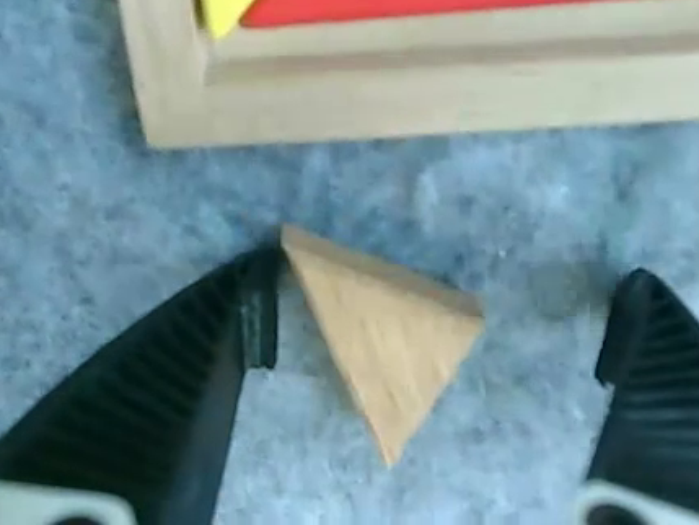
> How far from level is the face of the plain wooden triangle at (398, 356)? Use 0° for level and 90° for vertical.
6 degrees.
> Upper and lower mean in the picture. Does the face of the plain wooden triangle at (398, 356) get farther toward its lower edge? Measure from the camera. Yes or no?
Yes.
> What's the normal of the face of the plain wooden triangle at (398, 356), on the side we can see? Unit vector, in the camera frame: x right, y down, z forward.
x=-0.02, y=0.47, z=-0.88
